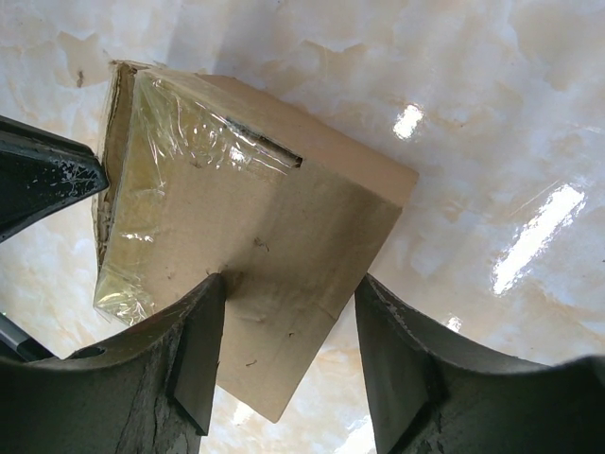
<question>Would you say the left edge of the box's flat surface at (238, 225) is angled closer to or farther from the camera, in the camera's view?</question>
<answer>farther</answer>
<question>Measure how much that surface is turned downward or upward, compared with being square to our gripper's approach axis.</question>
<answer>30° up</answer>
